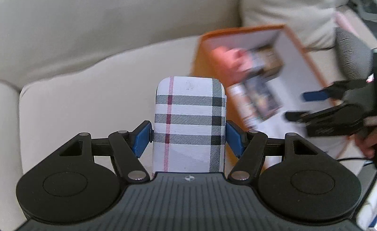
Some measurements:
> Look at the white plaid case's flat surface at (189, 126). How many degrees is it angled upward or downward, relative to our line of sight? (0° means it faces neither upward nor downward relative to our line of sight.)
Upward by 5 degrees
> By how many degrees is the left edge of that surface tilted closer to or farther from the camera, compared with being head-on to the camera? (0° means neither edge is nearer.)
0 degrees
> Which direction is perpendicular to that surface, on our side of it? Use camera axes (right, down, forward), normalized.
[0.00, -0.15, -0.99]
